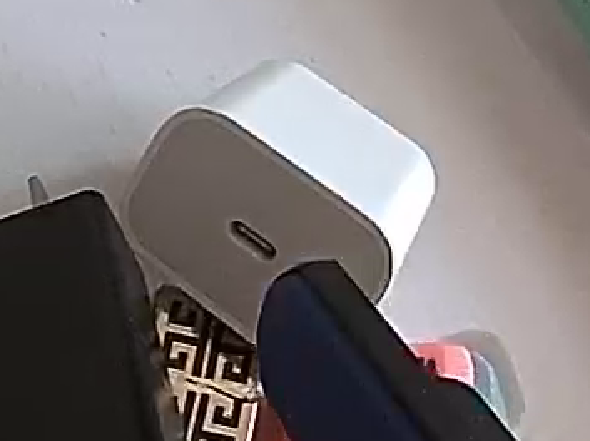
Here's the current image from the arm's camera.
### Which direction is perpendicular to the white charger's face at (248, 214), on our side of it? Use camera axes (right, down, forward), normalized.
x=-0.25, y=0.33, z=-0.91

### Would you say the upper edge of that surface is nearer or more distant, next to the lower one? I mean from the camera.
nearer

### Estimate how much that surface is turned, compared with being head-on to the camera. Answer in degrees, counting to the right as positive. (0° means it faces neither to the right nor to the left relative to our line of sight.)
-18

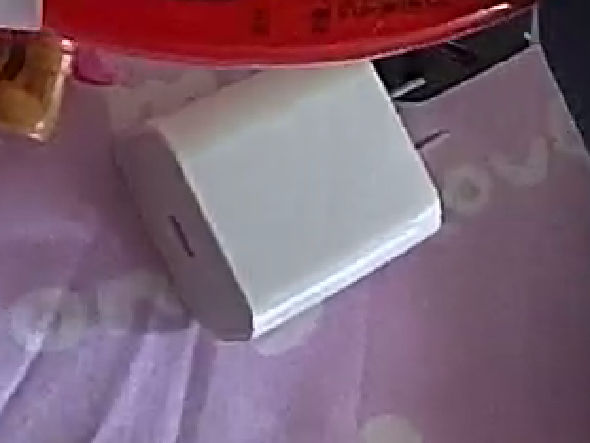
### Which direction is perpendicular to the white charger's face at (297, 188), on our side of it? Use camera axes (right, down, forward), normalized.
x=0.46, y=-0.09, z=-0.89

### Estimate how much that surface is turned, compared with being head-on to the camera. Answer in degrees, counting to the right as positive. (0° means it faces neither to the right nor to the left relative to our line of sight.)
27

